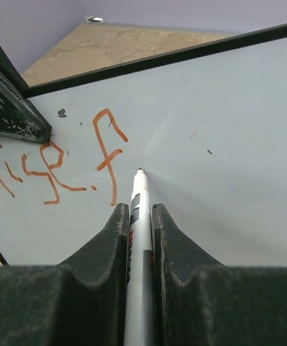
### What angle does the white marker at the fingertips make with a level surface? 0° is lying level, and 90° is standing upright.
29°.

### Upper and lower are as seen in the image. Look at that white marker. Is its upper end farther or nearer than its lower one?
Farther.

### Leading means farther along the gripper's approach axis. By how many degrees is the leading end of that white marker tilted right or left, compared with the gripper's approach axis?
0°.

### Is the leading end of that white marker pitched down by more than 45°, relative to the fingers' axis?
No.

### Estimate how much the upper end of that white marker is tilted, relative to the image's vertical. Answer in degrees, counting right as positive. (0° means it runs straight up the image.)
1

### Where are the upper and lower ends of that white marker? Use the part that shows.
<140, 169> and <138, 345>

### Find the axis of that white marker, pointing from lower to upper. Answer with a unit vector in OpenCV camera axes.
x=0.00, y=-0.35, z=0.94

